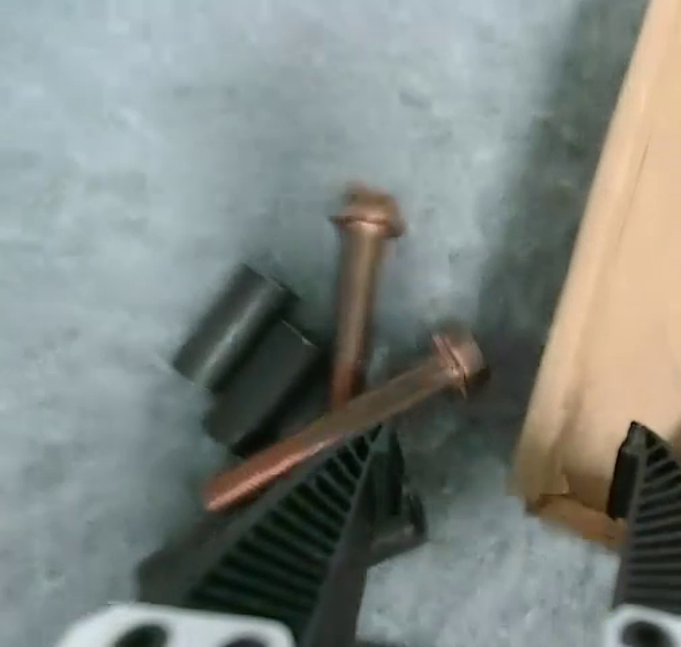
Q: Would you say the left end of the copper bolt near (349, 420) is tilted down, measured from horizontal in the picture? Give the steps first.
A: Ends: left (203, 500); right (479, 349)
Result: Yes
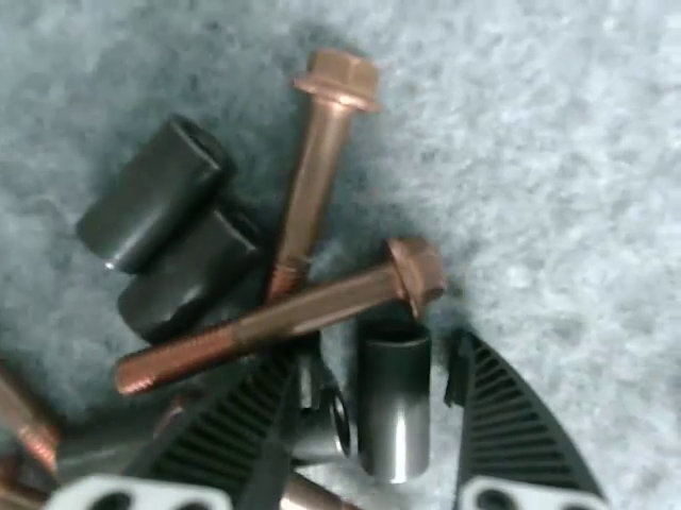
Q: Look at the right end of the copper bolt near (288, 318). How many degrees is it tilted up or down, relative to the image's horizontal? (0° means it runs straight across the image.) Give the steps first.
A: Ends: right (441, 262); left (115, 382)
Result: Up by 20 deg
